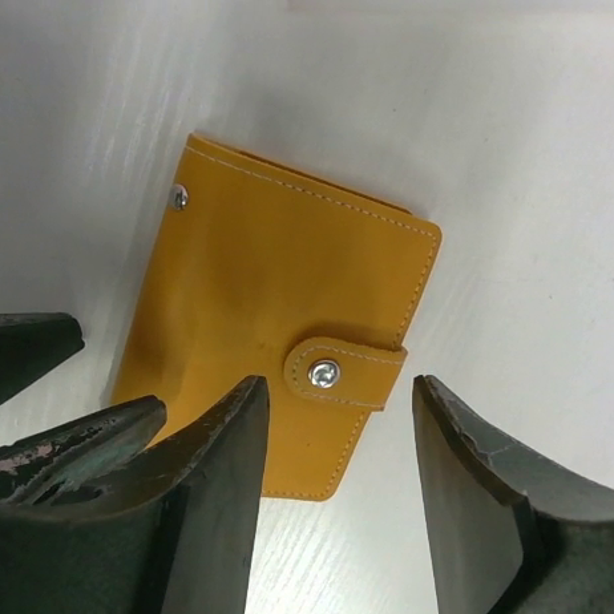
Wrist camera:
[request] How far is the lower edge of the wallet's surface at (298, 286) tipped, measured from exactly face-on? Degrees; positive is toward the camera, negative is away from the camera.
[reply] -18
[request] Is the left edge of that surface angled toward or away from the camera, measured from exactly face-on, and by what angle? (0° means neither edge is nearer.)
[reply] toward by 13 deg
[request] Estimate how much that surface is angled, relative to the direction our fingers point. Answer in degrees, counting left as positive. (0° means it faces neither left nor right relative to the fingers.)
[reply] -20
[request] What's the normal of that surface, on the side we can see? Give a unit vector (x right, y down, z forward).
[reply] (0.23, 0.33, -0.91)
